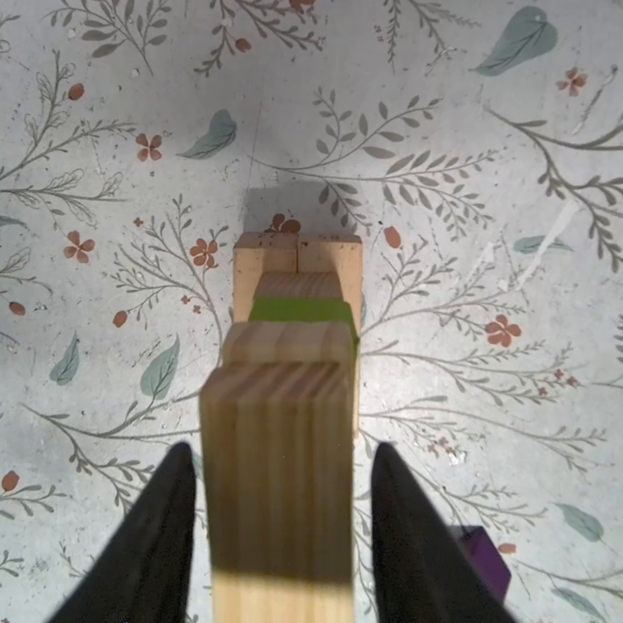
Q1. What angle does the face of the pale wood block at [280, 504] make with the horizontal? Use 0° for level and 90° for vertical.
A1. 4°

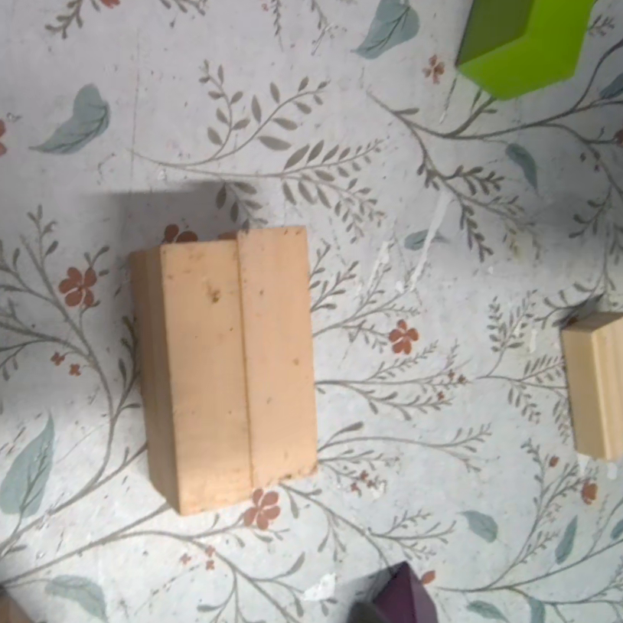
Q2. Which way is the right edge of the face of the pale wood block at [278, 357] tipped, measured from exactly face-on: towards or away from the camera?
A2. away

